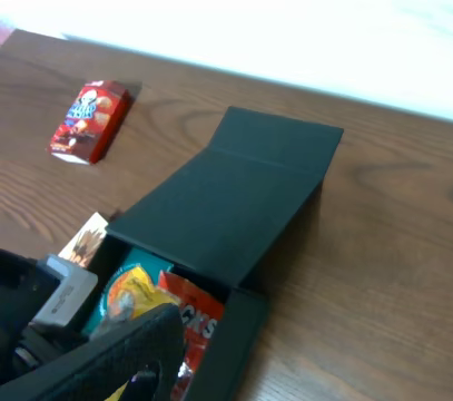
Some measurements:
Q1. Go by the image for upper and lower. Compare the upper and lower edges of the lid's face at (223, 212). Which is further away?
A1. Upper.

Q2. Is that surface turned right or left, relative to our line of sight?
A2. Left.

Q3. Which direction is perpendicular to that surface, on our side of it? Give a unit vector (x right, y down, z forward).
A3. [-0.28, -0.73, -0.62]

